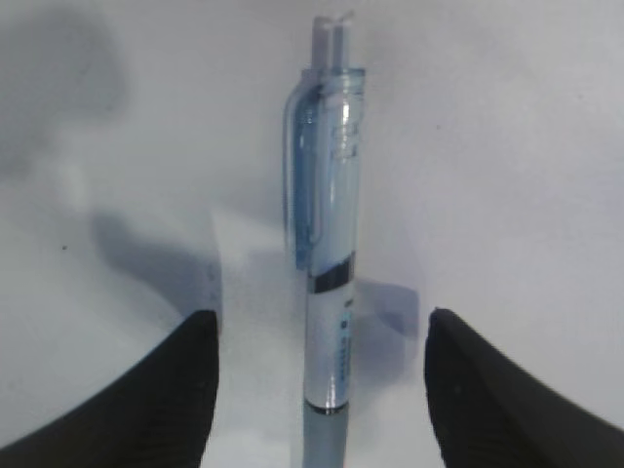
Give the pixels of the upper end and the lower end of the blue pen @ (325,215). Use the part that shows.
(322,15) and (329,413)
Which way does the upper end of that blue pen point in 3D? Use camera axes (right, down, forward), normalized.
x=-0.02, y=-0.97, z=-0.23
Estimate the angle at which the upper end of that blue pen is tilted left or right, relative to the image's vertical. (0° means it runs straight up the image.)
left by 1°
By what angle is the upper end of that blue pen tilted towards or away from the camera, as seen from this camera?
towards by 13°
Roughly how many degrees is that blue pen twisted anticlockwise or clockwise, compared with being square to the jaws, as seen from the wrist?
anticlockwise by 2°
